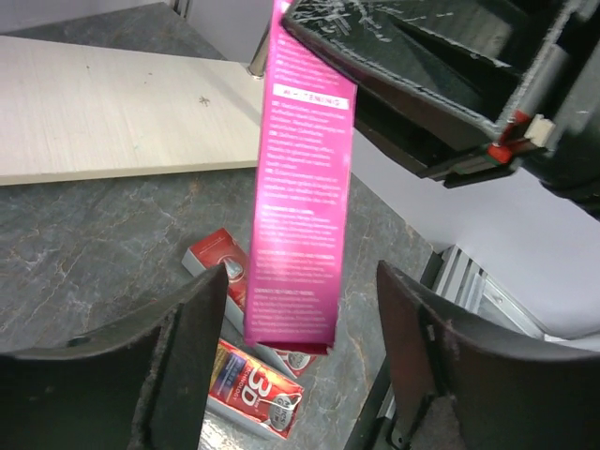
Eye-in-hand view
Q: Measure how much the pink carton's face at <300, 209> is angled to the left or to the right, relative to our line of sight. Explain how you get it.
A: Normal (right, down, forward): [0.23, -0.05, -0.97]
Result: 14° right
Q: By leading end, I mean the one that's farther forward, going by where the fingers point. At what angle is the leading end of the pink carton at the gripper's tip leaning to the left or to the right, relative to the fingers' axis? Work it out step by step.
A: Ends: upper <310, 2>; lower <292, 352>
Axis, lower to upper (right, down, forward): [0.05, -1.00, 0.06]
Fingers: [0.01, -0.77, 0.64]
Result: 4° right
